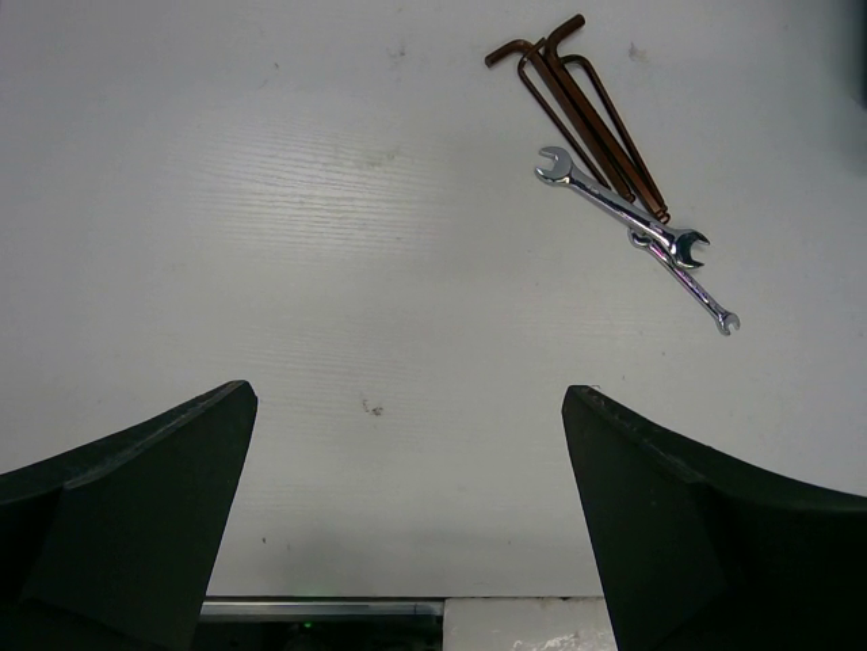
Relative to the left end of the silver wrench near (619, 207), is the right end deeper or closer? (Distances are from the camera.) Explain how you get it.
Ends: right (704, 262); left (537, 155)
Axis, left to right (right, down, forward): [0.86, 0.50, 0.09]
Result: deeper

